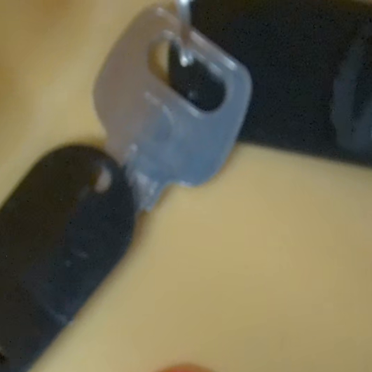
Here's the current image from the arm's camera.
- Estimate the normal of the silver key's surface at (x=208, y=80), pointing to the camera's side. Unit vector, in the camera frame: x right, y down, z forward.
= (-0.02, -0.18, -0.98)
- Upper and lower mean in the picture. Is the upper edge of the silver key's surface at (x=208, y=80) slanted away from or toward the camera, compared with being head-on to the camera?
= away
